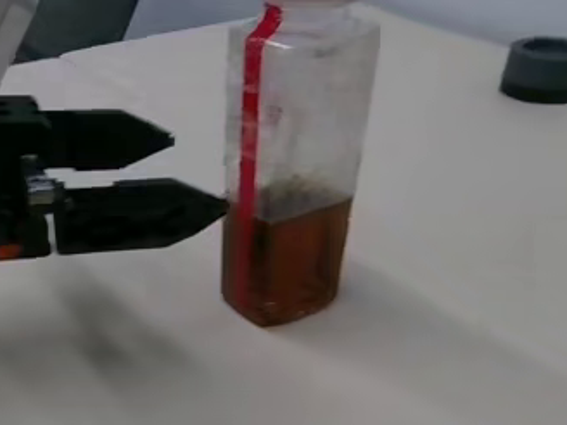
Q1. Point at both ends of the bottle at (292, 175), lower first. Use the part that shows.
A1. (278, 327) and (308, 0)

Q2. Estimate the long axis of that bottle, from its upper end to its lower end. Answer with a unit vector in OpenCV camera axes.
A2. x=-0.06, y=0.93, z=0.37

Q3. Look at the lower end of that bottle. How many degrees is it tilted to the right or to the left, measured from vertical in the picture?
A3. left by 5 deg

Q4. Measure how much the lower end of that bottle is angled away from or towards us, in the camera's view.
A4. away by 20 deg

